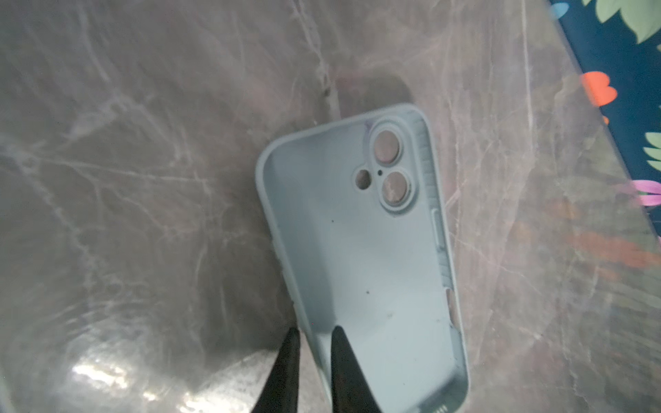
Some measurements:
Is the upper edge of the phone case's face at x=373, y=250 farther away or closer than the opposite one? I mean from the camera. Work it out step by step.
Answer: Normal (right, down, forward): x=0.40, y=0.10, z=-0.91
Result: closer
